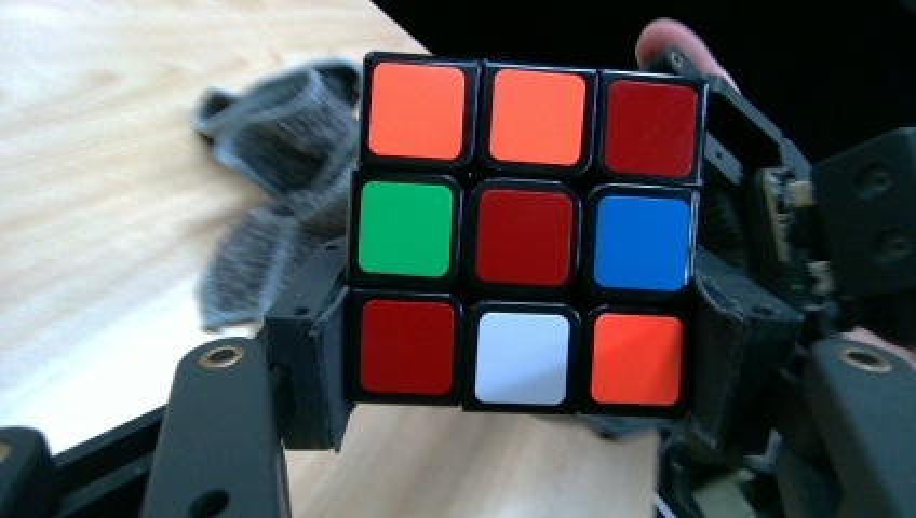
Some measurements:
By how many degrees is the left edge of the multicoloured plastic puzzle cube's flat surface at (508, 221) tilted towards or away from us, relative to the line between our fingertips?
away by 4°

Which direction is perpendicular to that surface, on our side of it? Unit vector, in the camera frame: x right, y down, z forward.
(-0.06, 0.09, -0.99)

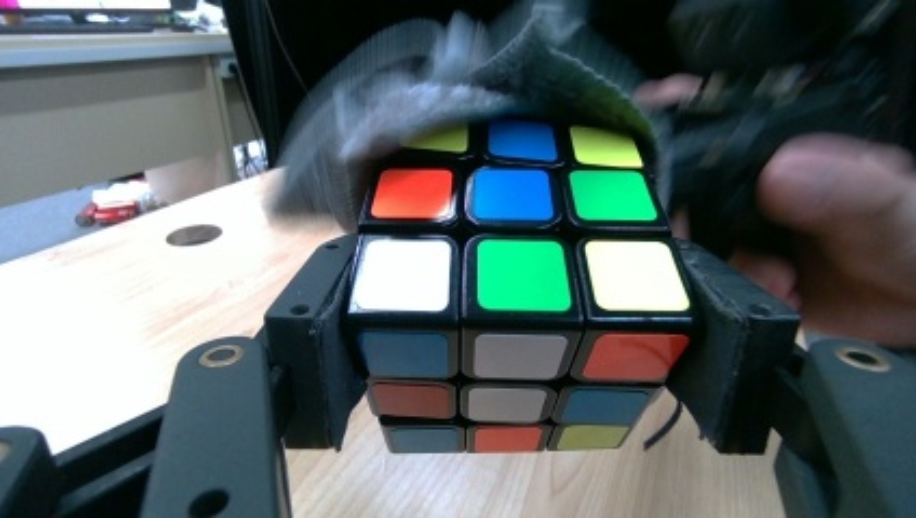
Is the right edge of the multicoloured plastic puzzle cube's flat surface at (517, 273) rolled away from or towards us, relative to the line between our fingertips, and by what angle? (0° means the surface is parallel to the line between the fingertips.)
0°

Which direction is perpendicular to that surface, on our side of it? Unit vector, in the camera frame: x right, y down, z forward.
(0.01, -0.60, -0.80)

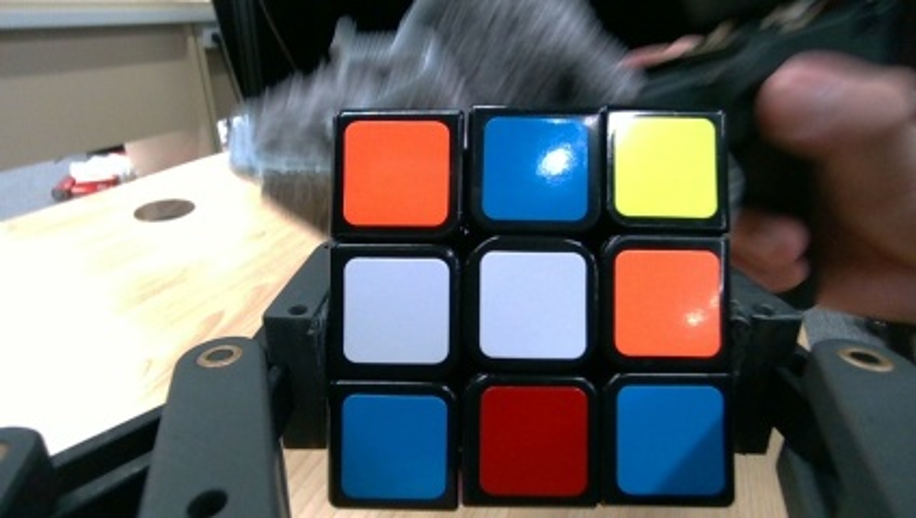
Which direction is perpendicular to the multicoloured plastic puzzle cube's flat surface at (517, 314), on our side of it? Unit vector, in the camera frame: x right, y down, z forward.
(-0.07, -0.01, -1.00)

